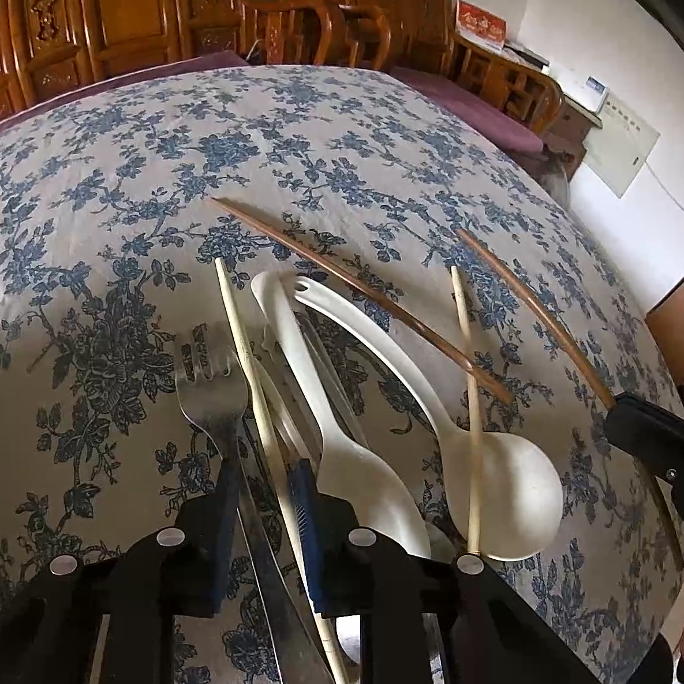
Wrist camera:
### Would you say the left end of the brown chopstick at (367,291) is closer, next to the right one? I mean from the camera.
no

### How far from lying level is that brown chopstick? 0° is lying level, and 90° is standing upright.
2°

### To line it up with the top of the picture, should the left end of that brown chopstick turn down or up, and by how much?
turn it down by 34°

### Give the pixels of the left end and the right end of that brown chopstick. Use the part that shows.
(209,199) and (511,401)

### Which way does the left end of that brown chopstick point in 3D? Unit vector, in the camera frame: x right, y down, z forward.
[-0.80, -0.57, 0.17]

